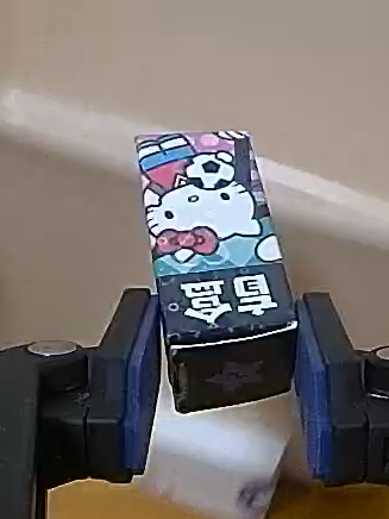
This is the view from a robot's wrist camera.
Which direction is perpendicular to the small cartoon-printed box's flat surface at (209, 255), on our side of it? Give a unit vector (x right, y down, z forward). (-0.09, -0.62, -0.78)
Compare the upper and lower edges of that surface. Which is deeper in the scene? Upper.
